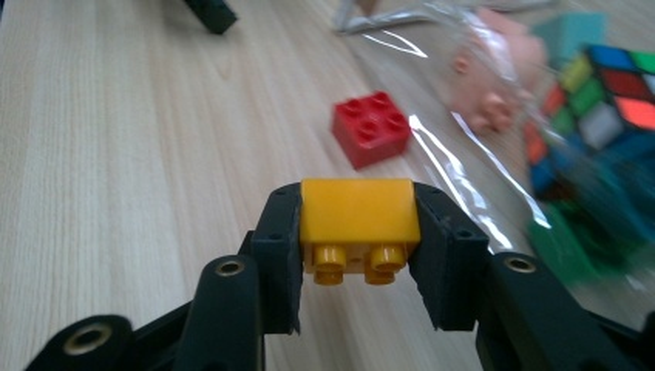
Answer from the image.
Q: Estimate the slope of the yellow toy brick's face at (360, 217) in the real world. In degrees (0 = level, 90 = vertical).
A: 5°
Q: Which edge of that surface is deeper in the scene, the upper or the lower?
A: The upper edge
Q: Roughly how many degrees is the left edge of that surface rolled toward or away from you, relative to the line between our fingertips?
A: 0°
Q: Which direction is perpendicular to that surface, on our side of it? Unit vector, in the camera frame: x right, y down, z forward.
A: [0.01, -0.50, -0.87]
